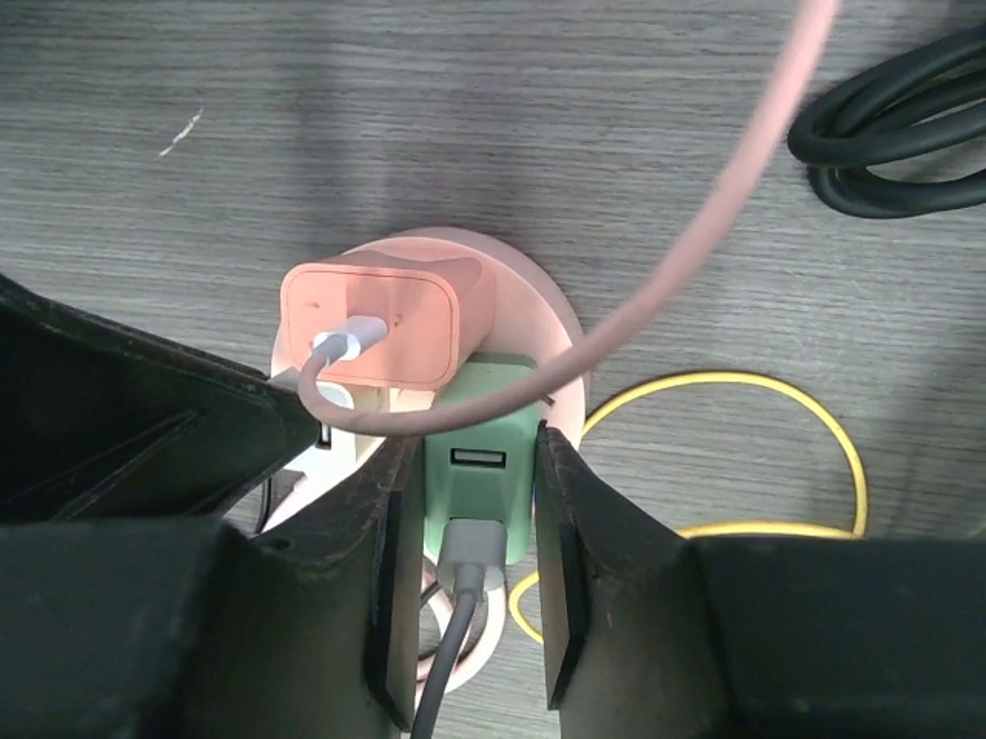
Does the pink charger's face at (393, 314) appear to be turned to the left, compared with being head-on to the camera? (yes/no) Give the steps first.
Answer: Normal (right, down, forward): [-0.18, 0.20, -0.96]
Result: Yes
